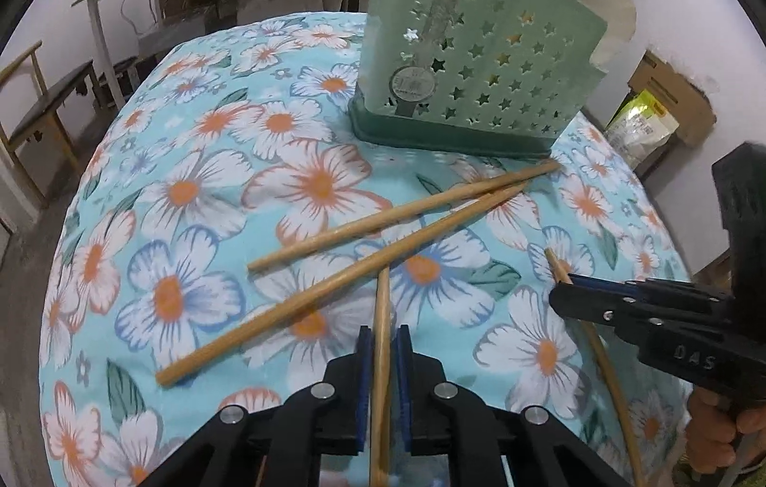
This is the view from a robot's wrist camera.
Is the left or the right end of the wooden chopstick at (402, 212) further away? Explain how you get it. Ends: right (559, 164); left (248, 270)
Axis, left to right (right, down, forward): [0.86, -0.33, 0.38]
Result: Right
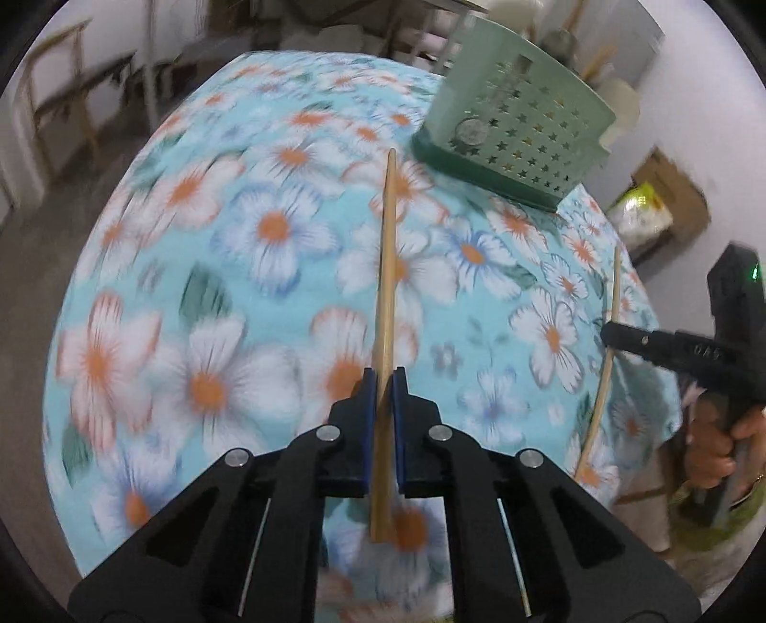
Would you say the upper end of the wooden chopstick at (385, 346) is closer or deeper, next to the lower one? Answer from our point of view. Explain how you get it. Ends: upper (391, 148); lower (379, 542)
Axis, lower to upper (right, down, forward): [0.03, -0.88, 0.47]
Result: Deeper
